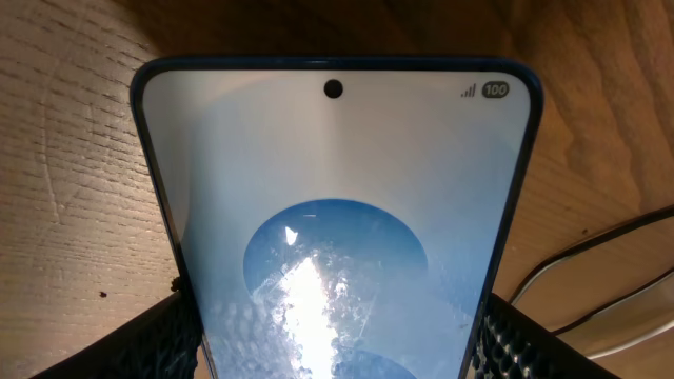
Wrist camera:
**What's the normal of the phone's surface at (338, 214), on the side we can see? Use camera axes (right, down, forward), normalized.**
(-0.04, 0.46, -0.89)

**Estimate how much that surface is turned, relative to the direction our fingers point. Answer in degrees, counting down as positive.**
2

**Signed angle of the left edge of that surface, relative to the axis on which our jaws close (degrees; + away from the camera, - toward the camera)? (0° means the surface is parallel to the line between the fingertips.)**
1

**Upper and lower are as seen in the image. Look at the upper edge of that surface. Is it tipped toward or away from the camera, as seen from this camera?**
toward

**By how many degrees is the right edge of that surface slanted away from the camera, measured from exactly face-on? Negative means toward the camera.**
-2

